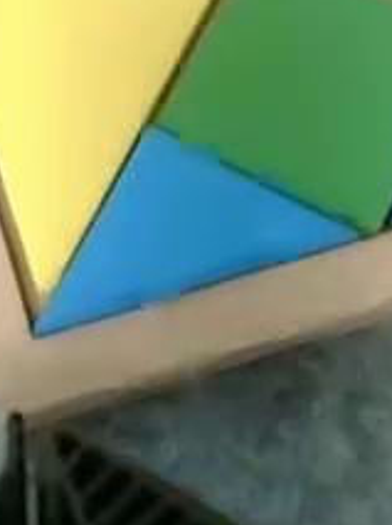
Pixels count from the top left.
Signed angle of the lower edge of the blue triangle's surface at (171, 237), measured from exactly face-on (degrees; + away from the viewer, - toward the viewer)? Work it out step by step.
Normal (right, down, forward): x=0.03, y=-0.28, z=-0.96
Result: -18
